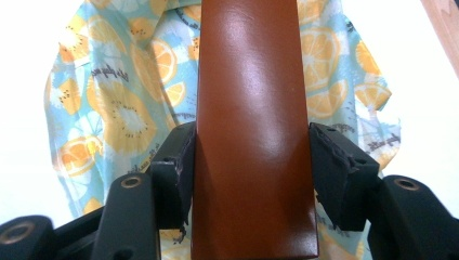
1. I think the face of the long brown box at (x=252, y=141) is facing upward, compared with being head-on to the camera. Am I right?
Yes.
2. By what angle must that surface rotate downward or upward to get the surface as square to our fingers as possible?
Turn it down by 32 degrees.
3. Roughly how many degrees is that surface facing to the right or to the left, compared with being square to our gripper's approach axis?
Right by 1 degree.
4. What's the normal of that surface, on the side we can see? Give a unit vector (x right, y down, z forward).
x=0.03, y=-0.24, z=-0.97
